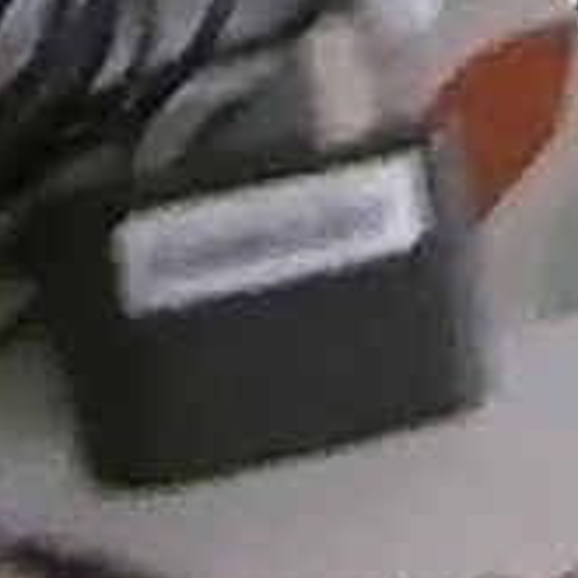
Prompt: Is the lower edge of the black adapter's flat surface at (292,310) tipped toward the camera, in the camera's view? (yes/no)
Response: No.

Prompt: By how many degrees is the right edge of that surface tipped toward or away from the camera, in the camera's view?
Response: 16 degrees away from the camera.

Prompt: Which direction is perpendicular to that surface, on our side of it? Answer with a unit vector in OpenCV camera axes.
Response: (0.28, 0.16, -0.95)

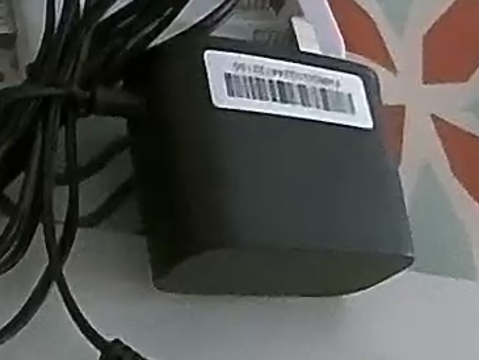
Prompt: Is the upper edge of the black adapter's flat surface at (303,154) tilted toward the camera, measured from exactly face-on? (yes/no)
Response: No.

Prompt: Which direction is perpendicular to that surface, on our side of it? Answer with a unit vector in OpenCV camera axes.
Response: (0.49, -0.34, -0.80)

